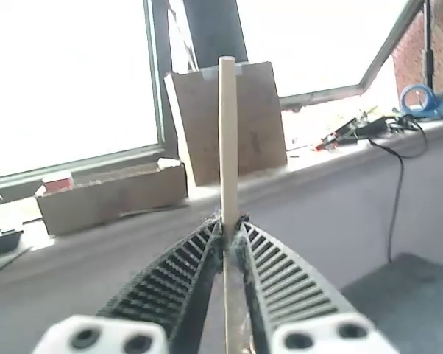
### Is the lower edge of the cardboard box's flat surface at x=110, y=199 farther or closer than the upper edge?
farther

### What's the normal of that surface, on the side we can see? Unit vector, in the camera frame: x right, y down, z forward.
x=0.39, y=0.16, z=-0.91

